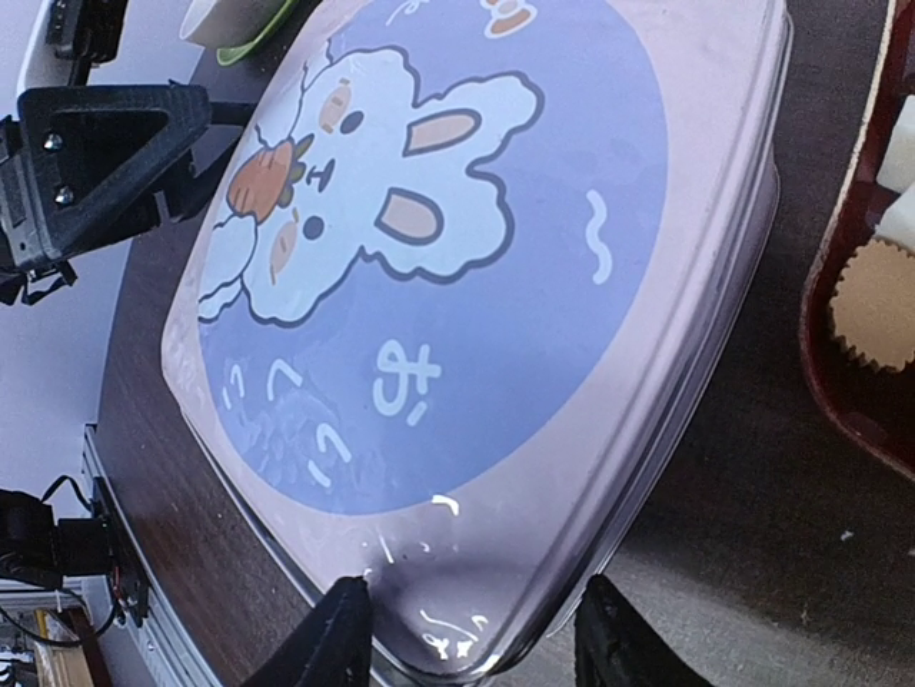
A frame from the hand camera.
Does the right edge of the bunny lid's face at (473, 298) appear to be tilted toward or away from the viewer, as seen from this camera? Toward the viewer.
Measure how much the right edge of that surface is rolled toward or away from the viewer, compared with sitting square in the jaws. 31° toward the viewer.
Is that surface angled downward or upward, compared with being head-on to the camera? Upward.
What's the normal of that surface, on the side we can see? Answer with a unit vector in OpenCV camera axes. x=-0.55, y=-0.18, z=-0.82
